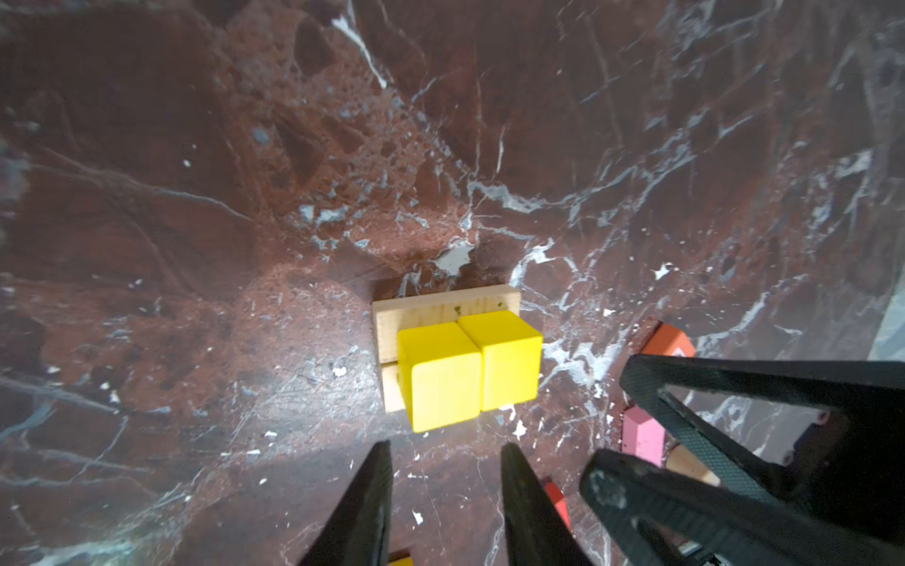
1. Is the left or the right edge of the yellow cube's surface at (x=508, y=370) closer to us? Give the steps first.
Normal (right, down, forward): (0.35, 0.27, -0.90)
Result: Left
